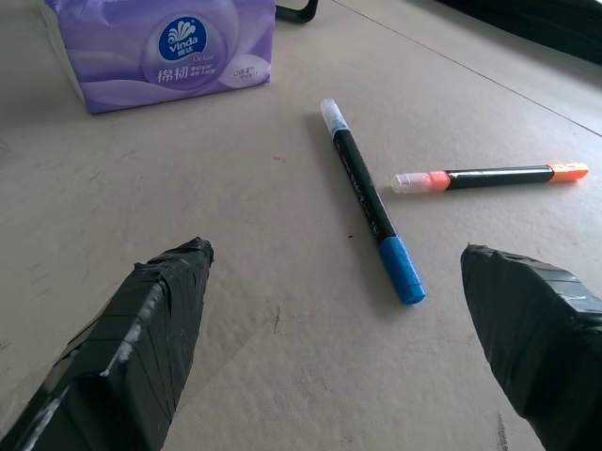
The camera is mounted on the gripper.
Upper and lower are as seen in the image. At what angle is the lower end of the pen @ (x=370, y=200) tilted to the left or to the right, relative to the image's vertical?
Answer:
24° to the right
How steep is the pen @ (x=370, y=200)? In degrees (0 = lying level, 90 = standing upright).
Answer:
2°
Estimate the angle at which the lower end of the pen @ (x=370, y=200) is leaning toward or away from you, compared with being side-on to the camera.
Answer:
36° toward me
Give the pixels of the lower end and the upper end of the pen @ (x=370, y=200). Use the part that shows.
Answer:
(x=415, y=303) and (x=325, y=99)
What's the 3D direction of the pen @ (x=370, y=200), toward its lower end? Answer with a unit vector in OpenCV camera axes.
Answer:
(0.24, 0.80, -0.55)
